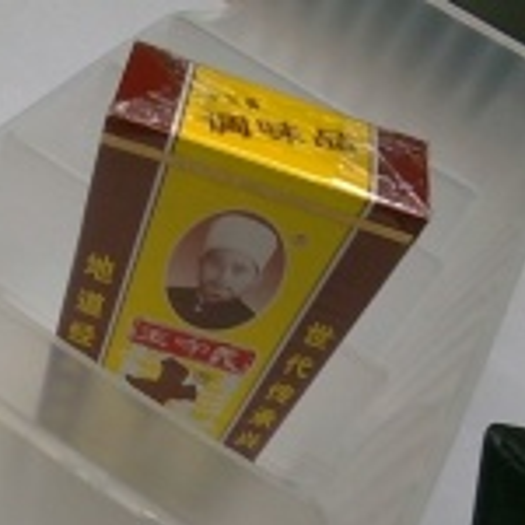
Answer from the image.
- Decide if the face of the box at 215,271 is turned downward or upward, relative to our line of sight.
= down
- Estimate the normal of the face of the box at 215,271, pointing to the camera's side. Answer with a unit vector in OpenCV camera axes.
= [-0.07, 0.67, -0.74]
